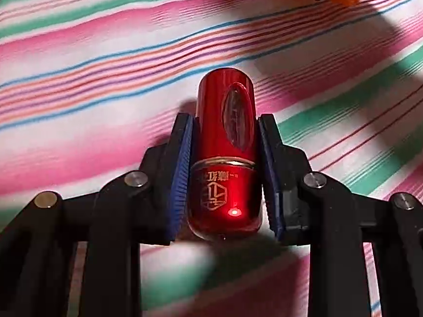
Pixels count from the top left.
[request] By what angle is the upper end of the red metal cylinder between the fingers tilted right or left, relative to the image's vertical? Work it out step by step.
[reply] Ends: upper <228, 68>; lower <218, 239>
Result: right by 3°
